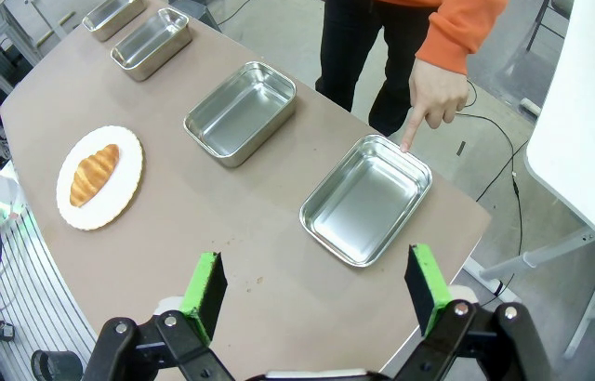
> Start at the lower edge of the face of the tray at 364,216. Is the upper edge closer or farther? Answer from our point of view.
farther
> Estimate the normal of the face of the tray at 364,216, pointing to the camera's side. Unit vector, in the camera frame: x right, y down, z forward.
[-0.11, -0.36, -0.93]
